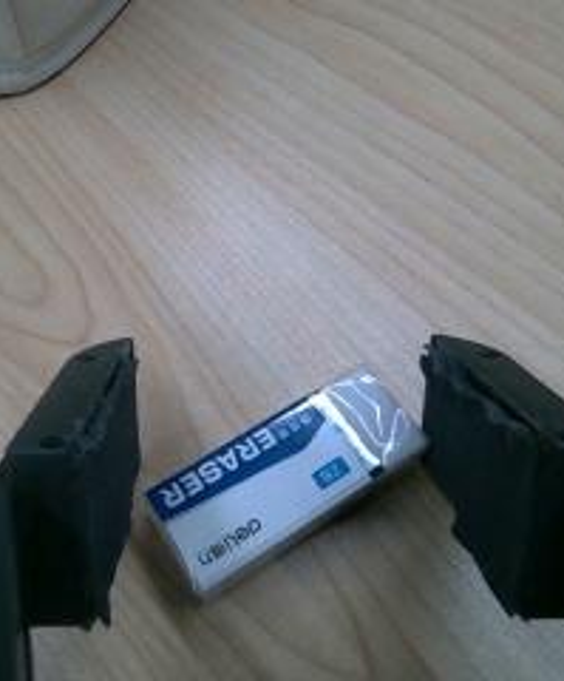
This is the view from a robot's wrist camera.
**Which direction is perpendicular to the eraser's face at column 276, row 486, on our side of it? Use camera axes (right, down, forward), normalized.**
x=0.07, y=-0.43, z=-0.90

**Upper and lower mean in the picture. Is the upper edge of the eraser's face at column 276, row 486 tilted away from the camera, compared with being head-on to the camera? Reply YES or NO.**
YES

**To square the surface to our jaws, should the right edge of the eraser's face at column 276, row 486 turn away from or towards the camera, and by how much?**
Turn it 1° away from the camera.

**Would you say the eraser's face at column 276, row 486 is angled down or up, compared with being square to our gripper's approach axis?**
Up.

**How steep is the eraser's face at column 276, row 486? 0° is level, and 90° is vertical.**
5°.

